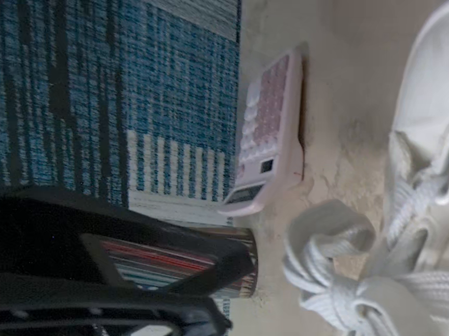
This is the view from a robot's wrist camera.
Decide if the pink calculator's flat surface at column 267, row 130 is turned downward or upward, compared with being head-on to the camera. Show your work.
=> Normal (right, down, forward): (-0.94, -0.25, -0.23)
Result: upward
